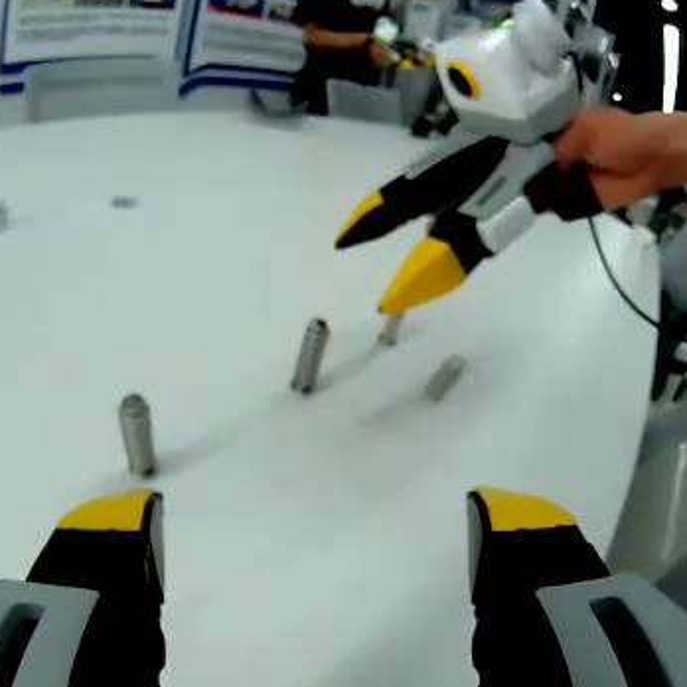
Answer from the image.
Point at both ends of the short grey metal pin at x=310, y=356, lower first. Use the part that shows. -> x=300, y=393 and x=321, y=318
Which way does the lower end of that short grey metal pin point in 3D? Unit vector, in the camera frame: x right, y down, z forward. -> [-0.25, 0.76, 0.61]
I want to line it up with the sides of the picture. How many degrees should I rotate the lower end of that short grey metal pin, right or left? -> turn it right by 16°
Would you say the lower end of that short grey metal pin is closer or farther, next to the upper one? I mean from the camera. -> farther
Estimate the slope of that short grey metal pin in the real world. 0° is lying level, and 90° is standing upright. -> 90°
